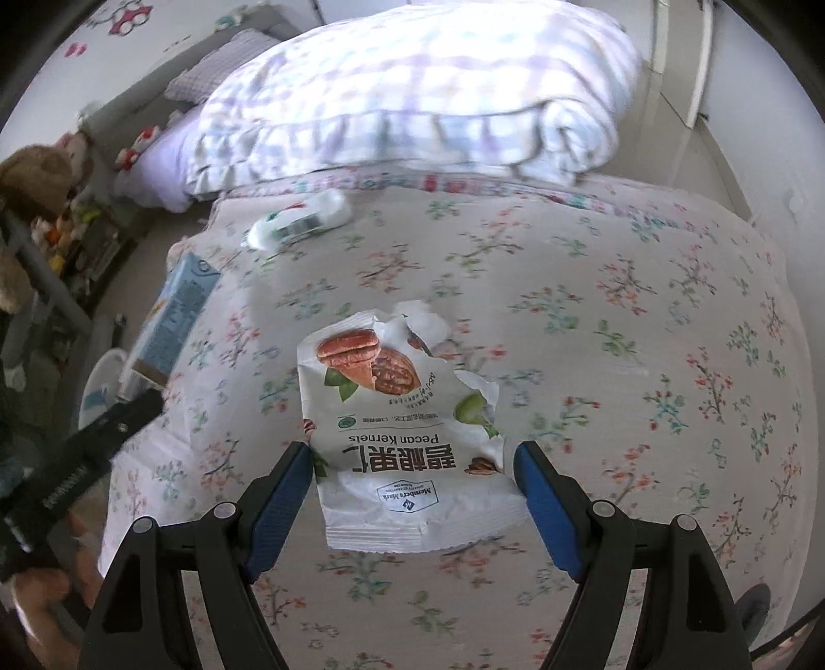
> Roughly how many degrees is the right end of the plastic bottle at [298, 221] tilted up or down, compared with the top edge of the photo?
Up by 23°.
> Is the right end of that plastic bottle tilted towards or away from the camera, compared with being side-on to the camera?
Towards.
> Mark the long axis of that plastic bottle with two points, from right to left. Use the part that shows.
[350, 202] and [247, 244]
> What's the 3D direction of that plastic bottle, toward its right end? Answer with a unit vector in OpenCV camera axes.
(0.96, -0.26, -0.09)
